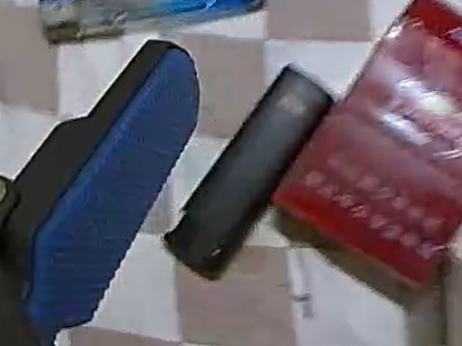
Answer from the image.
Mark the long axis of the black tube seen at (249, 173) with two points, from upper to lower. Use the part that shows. (312, 77) and (187, 268)
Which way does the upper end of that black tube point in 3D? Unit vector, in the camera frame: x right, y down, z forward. [0.55, -0.83, -0.02]
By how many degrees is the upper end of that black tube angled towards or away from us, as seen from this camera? 0 deg
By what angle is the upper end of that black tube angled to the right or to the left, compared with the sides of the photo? 33 deg right
